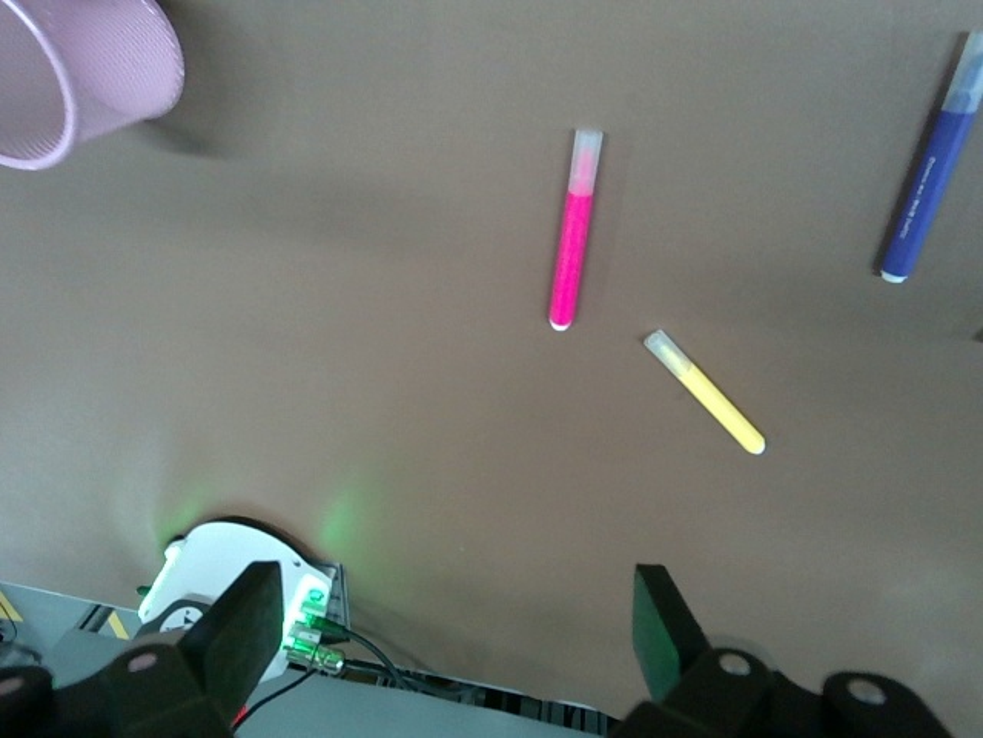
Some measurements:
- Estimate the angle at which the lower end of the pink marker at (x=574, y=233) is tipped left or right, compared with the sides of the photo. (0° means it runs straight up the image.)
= left by 9 degrees
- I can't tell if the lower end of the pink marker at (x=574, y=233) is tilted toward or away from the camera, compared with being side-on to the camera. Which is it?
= away
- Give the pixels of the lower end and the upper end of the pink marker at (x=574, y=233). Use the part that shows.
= (x=559, y=330) and (x=590, y=130)
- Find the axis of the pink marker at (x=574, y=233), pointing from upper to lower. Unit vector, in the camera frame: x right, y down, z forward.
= [-0.07, 0.82, 0.56]
